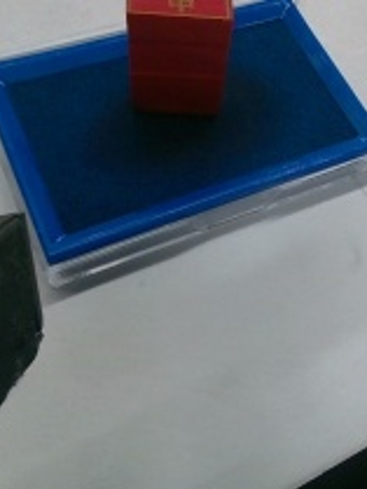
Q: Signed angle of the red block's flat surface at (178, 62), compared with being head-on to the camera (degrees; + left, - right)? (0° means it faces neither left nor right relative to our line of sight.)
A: 3
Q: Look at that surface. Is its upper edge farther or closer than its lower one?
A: Closer
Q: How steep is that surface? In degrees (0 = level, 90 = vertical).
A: 90 deg
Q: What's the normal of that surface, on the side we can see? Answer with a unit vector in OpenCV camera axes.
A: (-0.02, 0.89, -0.45)
